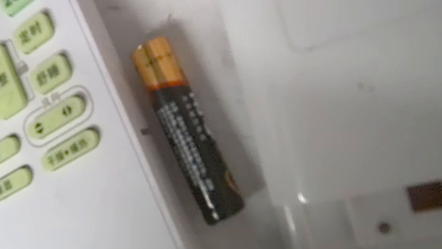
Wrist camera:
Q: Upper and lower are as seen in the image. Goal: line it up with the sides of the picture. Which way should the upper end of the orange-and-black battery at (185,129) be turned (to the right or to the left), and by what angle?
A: Turn it right by 25 degrees
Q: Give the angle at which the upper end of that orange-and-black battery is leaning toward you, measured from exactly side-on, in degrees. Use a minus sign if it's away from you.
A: -3
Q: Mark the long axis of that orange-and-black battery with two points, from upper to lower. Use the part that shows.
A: (145,41) and (226,219)
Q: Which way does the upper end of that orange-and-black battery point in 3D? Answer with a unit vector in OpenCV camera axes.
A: [-0.44, -0.90, 0.02]
